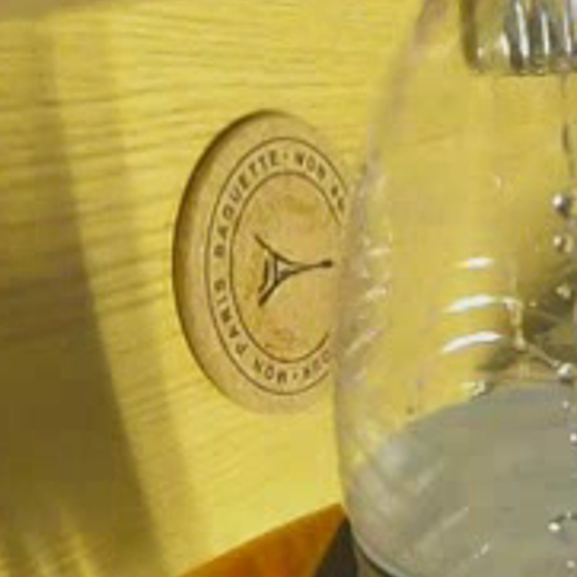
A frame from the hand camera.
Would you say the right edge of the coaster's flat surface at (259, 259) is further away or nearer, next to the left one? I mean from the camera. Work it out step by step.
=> Normal (right, down, forward): [0.77, -0.08, -0.63]
Result: Further away
